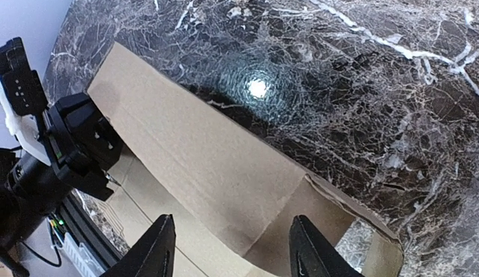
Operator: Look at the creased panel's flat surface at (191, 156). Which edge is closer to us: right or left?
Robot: Right
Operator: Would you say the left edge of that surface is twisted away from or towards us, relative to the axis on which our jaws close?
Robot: Away
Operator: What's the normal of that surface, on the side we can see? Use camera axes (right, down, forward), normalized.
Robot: x=-0.38, y=-0.19, z=-0.90
